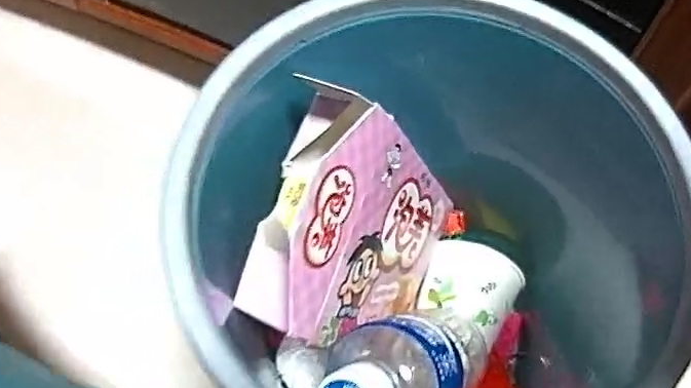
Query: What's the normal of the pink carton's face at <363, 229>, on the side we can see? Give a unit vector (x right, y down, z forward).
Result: [0.86, 0.21, -0.46]
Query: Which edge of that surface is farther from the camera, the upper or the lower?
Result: The lower edge.
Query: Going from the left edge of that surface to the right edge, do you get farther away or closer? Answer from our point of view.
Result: Farther away.
